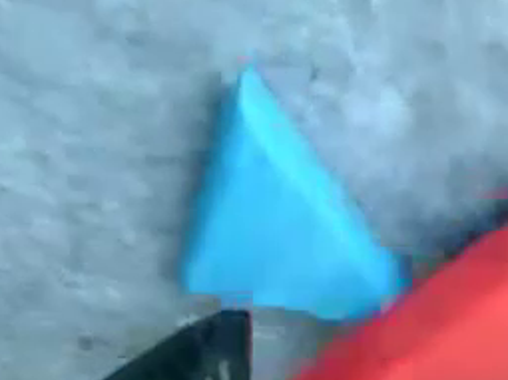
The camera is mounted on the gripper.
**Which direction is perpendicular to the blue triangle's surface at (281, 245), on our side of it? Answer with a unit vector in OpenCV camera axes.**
[-0.04, 0.70, -0.72]

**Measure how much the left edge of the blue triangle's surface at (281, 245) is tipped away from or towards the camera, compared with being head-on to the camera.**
away from the camera by 1°

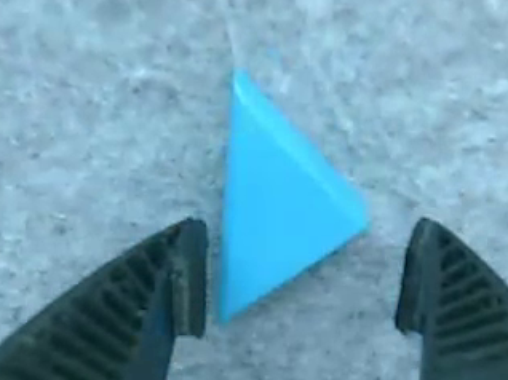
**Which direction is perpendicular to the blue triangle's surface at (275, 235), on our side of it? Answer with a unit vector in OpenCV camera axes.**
[-0.13, 0.43, -0.89]

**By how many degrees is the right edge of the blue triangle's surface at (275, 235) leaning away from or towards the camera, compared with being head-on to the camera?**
towards the camera by 7°

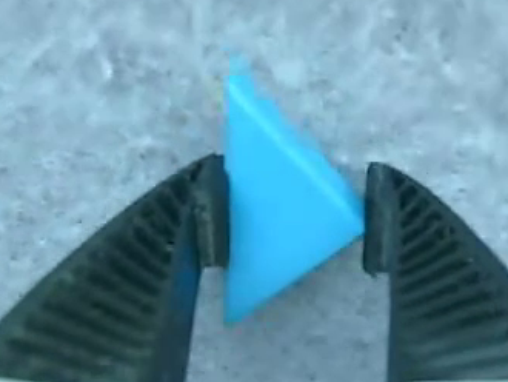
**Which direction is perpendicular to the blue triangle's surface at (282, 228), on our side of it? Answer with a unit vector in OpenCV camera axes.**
[-0.29, 0.41, -0.86]

